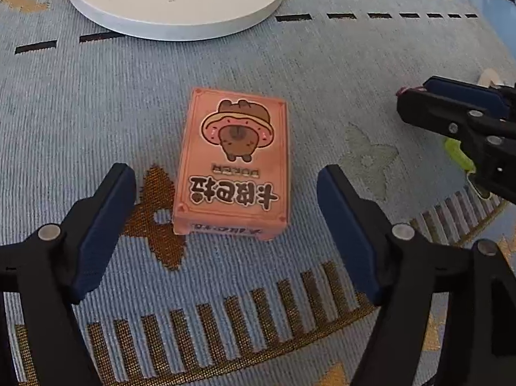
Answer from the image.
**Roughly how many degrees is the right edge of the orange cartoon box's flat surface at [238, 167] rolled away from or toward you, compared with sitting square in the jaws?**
away from me by 8 deg

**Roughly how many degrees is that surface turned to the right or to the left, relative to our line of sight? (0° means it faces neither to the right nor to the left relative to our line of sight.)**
to the right by 11 deg

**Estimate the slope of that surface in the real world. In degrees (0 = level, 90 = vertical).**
1 deg

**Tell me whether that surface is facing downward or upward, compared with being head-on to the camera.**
upward

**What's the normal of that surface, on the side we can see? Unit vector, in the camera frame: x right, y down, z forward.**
(0.23, -0.32, -0.92)

